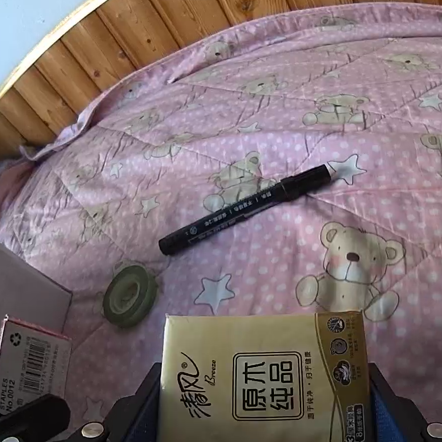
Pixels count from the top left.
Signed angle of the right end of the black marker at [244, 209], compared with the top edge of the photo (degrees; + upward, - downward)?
25
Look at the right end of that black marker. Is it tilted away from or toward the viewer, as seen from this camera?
toward
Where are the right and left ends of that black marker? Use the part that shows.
[329, 172] and [160, 250]
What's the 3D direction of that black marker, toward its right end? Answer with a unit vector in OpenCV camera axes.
x=0.88, y=-0.42, z=-0.22
